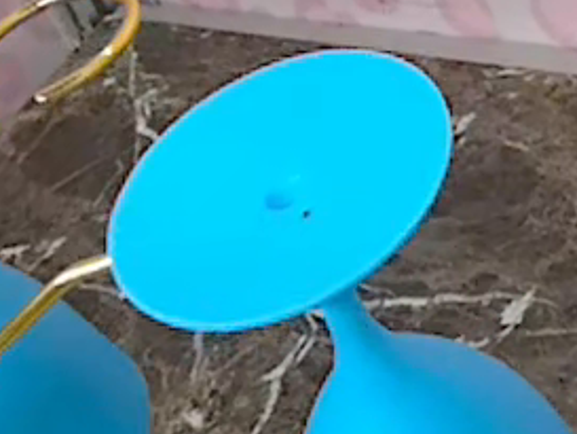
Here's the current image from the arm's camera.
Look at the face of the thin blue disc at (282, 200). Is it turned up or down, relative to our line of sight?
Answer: up
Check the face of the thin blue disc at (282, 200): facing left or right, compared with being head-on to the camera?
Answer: left
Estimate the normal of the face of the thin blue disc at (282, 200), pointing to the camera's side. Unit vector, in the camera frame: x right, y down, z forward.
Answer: (-0.38, -0.70, -0.61)
